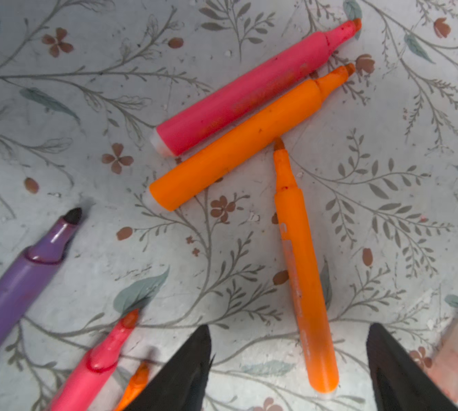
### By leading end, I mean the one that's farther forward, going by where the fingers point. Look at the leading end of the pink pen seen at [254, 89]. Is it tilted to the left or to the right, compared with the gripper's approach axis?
Right

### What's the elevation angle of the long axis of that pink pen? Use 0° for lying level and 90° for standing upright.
0 degrees

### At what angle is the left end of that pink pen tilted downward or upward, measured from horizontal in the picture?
31 degrees down

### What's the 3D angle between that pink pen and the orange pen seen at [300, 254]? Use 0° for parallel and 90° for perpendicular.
70 degrees

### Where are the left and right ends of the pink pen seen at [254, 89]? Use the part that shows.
[155, 149] and [361, 23]

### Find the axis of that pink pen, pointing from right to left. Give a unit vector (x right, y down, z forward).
[-0.84, 0.54, 0.11]

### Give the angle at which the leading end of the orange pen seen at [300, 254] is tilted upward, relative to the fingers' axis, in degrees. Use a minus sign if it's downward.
60

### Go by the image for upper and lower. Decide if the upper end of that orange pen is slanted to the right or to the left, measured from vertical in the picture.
Left

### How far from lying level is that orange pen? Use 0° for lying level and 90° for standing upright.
3 degrees

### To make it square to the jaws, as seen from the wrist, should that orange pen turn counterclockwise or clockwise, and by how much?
Turn it 14 degrees CW

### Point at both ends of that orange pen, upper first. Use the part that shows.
[276, 139] and [329, 394]

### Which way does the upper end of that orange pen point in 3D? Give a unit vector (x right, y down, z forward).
[-0.20, -0.97, 0.11]

